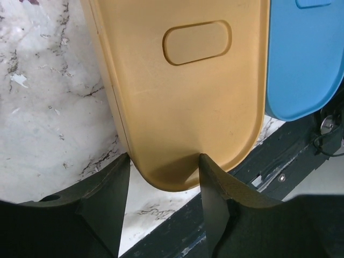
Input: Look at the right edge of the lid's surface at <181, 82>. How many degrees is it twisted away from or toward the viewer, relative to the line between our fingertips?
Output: 23° away from the viewer
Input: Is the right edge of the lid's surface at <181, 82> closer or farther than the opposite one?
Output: Farther
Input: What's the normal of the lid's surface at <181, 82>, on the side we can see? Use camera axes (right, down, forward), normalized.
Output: [0.38, 0.32, -0.87]
